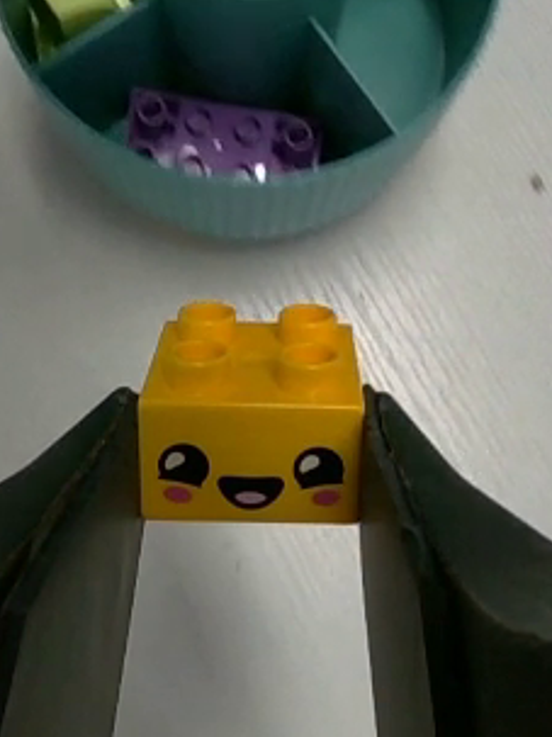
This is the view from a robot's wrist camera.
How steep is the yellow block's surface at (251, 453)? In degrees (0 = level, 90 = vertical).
31°.

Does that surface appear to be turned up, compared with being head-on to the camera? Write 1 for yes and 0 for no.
0

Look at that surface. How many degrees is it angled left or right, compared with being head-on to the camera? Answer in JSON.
{"direction": "left", "degrees": 1}

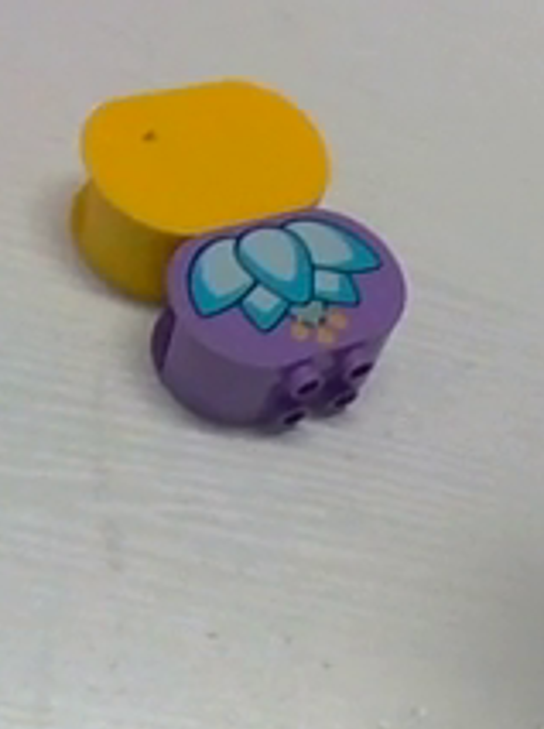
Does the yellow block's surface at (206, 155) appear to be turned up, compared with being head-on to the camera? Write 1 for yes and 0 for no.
1

